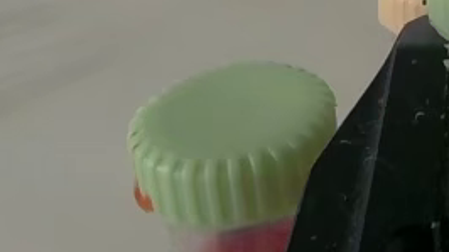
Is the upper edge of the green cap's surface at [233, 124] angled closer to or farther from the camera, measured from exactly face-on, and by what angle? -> 53° farther from the camera.
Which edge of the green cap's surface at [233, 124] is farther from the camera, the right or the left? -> The left edge.
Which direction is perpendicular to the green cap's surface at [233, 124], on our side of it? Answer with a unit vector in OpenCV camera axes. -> (-0.12, -0.79, -0.60)
